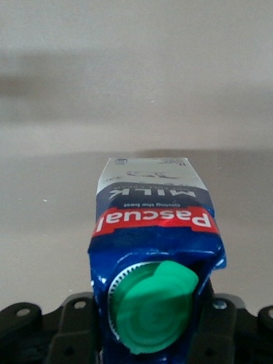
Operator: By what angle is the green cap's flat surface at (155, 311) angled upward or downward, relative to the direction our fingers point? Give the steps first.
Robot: Normal (right, down, forward): [0.08, 0.16, -0.98]
Fingers: [0.13, -0.11, 0.98]
Result: 3° downward
